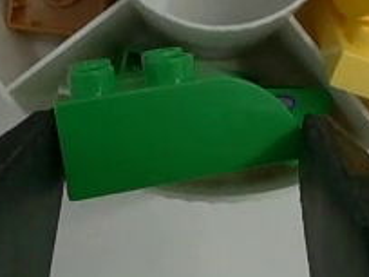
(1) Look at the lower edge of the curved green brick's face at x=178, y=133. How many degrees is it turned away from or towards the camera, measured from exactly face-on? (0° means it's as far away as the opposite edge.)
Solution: away by 7°
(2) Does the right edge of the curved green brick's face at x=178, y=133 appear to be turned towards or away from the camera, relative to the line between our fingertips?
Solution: away
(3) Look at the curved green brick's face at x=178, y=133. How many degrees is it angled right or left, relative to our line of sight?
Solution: right by 14°
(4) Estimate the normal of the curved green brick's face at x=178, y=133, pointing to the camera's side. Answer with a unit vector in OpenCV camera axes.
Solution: [0.25, 0.12, -0.96]
